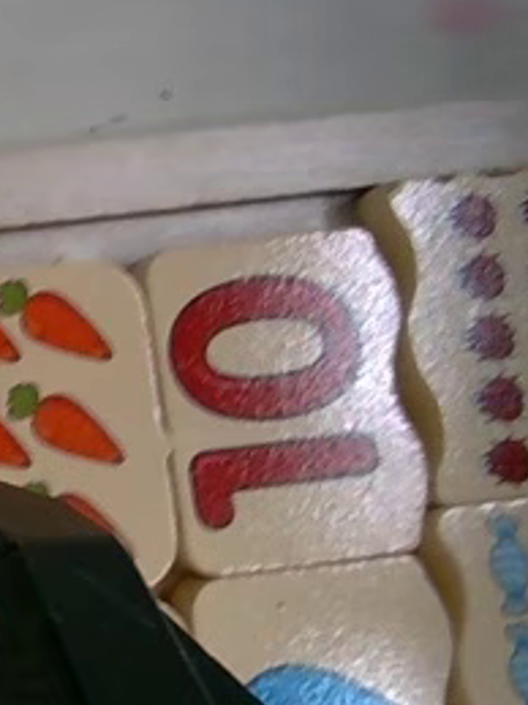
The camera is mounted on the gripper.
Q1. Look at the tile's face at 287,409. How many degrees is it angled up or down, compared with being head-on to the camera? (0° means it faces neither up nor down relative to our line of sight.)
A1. 4° up

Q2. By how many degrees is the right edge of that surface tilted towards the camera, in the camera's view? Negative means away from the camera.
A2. -31

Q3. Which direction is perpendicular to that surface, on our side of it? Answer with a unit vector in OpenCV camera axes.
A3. x=0.50, y=-0.11, z=-0.86

